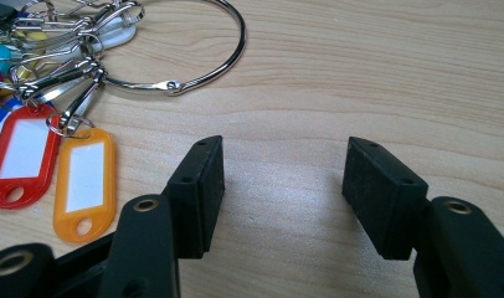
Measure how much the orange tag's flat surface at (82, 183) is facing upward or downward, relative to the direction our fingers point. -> Upward by 46 degrees.
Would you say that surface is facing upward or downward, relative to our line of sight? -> Upward.
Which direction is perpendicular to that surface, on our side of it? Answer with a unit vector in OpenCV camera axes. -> (-0.01, -0.46, -0.89)
